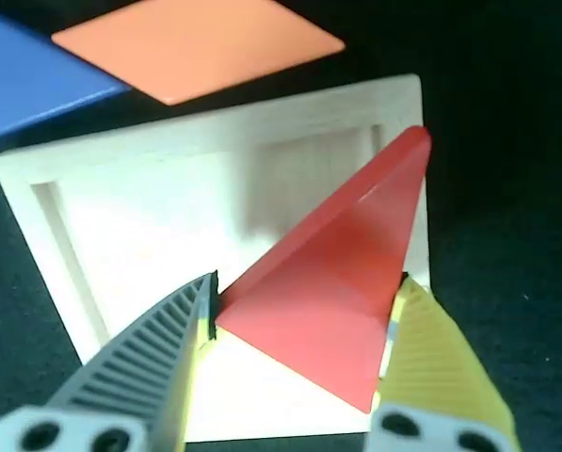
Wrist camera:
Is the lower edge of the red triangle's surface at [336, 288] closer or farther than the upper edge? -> farther
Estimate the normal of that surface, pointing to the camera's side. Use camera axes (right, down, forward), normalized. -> x=0.06, y=0.50, z=-0.86
